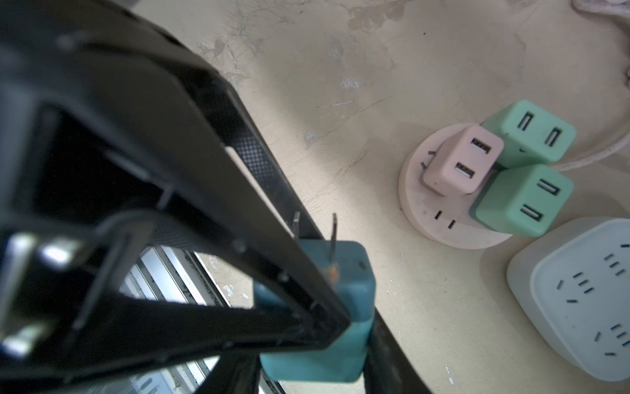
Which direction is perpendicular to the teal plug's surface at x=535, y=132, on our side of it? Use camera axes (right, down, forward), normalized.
(-0.12, -0.07, -0.99)
